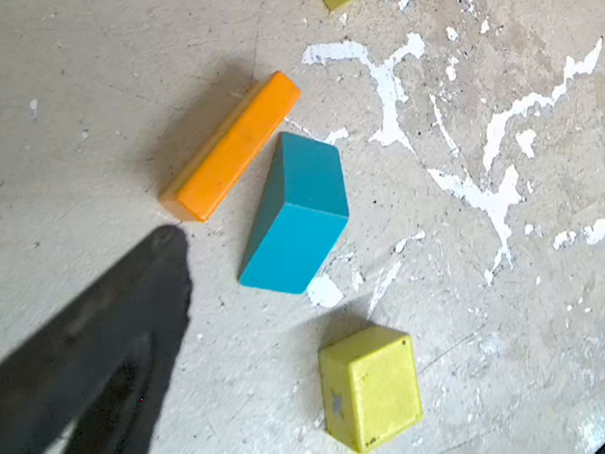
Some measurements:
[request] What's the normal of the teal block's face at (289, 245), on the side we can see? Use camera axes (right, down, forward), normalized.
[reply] x=0.08, y=0.68, z=-0.73
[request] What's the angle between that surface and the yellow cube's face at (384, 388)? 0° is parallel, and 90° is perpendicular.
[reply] 46°
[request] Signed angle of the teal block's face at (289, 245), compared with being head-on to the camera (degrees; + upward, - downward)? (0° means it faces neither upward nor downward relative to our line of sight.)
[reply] -44
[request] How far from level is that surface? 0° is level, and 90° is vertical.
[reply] 44°
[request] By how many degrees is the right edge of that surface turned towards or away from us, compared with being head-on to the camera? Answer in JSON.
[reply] {"direction": "away", "degrees": 5}
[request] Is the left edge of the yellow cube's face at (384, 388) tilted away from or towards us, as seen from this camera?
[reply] towards
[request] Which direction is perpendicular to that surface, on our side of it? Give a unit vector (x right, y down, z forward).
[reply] x=0.38, y=-0.02, z=-0.92
